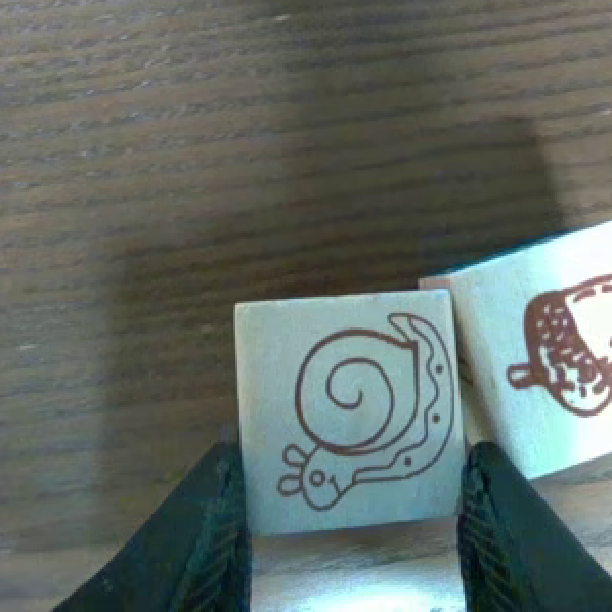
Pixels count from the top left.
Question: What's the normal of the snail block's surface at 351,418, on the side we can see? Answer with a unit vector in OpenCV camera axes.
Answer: [0.01, -0.08, -1.00]

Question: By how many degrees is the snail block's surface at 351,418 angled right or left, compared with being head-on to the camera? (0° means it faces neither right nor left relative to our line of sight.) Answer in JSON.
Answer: {"direction": "right", "degrees": 5}

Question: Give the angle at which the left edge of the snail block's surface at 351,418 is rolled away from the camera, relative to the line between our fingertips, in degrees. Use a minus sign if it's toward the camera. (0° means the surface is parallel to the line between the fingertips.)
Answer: -5

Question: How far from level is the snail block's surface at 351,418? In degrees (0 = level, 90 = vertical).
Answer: 5°

